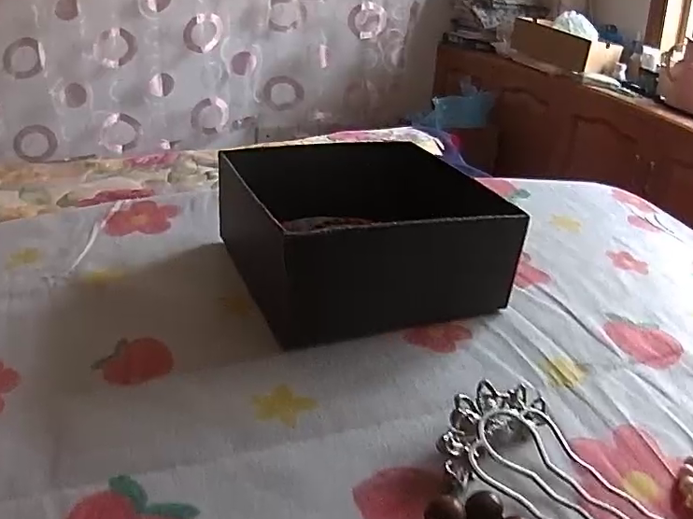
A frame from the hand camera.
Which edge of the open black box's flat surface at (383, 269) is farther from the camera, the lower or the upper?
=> the lower edge
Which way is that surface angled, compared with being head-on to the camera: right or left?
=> right
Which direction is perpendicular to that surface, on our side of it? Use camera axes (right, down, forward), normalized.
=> x=0.39, y=0.45, z=-0.80
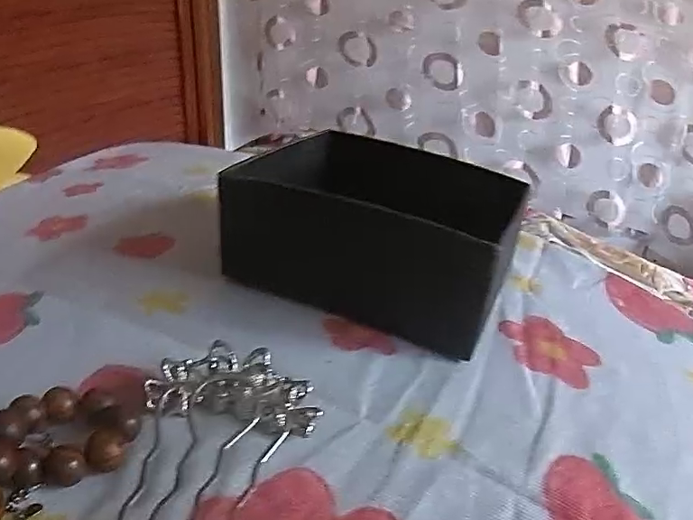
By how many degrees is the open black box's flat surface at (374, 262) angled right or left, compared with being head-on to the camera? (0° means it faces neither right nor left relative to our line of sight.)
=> 22° left
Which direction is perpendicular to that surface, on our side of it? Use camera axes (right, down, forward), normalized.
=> x=-0.39, y=0.36, z=-0.85
